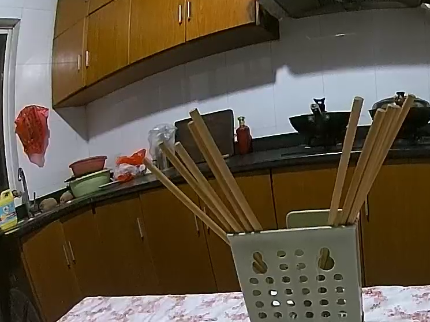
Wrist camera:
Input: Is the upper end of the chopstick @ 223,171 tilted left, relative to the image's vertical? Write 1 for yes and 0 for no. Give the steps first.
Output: Ends: upper 190,111; lower 259,231
Result: 1
